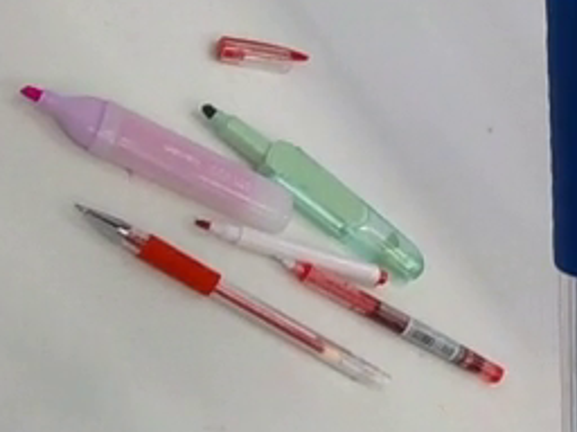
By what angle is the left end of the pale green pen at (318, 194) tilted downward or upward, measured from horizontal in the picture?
39 deg upward
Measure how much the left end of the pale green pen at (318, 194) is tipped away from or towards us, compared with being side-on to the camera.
5 deg towards us
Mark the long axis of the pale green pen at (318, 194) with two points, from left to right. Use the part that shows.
(205, 104) and (420, 276)
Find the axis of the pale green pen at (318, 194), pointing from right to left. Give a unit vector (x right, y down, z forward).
(-0.78, -0.62, -0.07)
